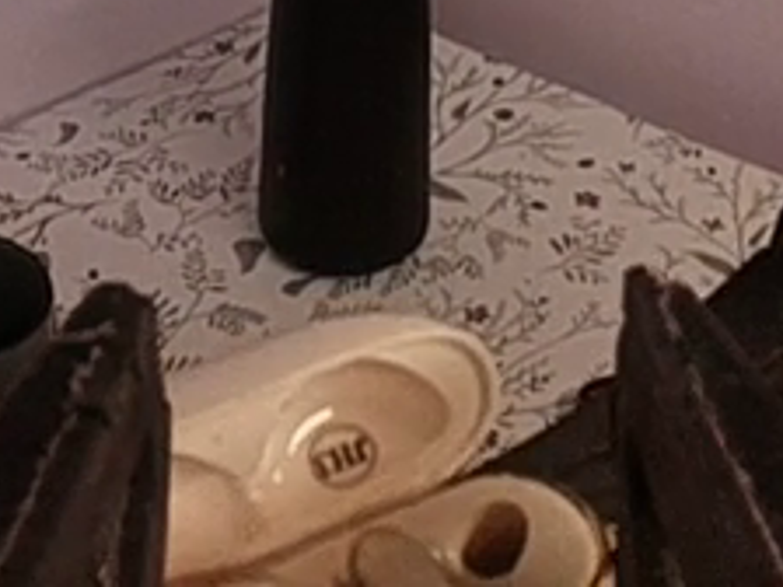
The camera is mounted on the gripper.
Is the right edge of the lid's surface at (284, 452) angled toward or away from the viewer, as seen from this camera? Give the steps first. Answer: Normal (right, down, forward): [0.51, 0.21, -0.84]
Result: away from the viewer
